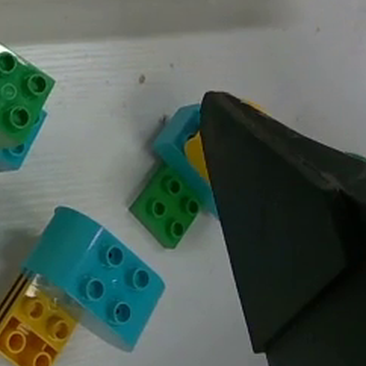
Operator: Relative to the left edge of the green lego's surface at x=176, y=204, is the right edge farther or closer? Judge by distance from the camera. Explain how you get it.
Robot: Normal (right, down, forward): [0.57, -0.06, -0.82]
Result: Farther
